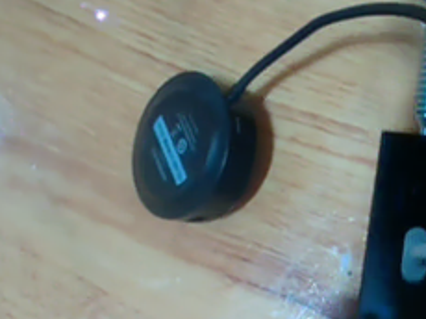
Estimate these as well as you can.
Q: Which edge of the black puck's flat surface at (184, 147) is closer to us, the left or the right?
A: the right edge
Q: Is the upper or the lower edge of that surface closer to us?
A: the lower edge
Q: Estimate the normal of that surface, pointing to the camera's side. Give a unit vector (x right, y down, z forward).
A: [-0.64, -0.17, -0.75]
